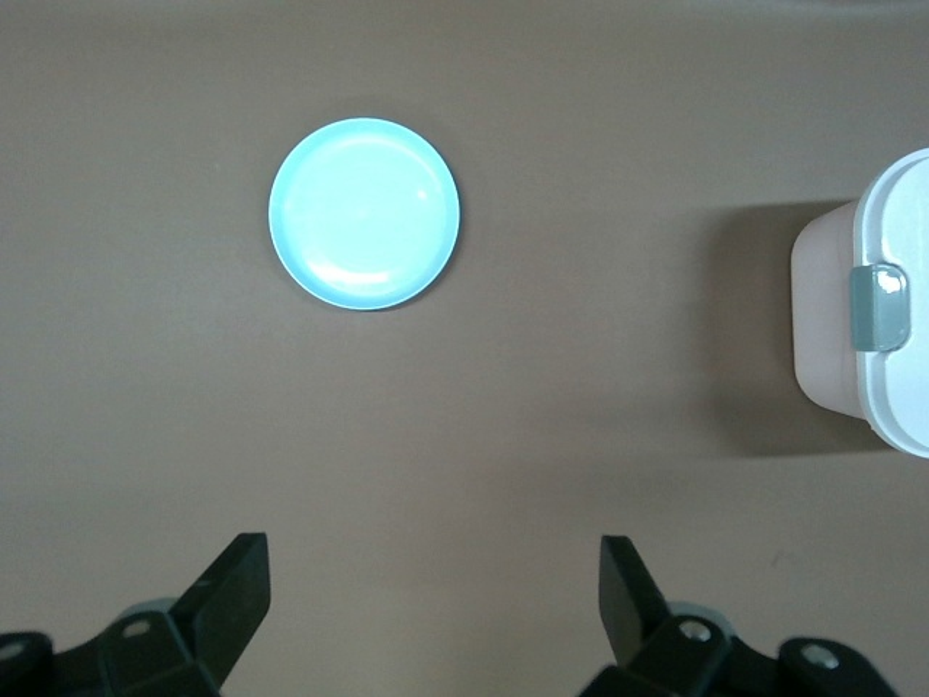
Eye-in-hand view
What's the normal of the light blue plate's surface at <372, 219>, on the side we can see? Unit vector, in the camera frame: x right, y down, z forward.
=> (0.00, 0.03, -1.00)
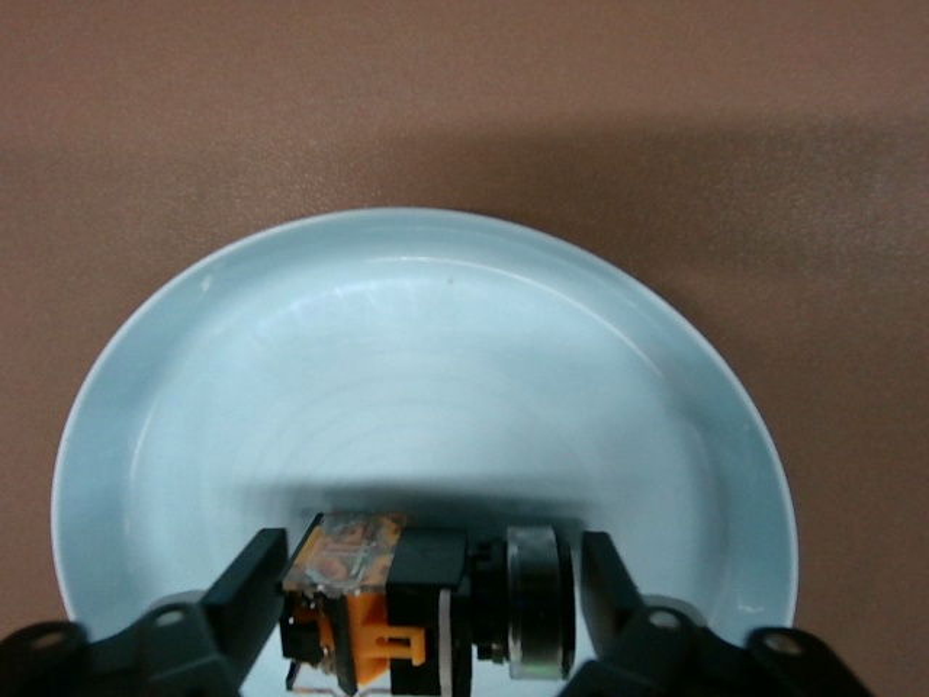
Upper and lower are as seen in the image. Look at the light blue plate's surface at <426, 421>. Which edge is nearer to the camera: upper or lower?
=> the upper edge
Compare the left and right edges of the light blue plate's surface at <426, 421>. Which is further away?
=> the left edge
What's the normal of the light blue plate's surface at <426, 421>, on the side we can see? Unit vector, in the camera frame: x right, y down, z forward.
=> (-0.09, 0.25, -0.96)
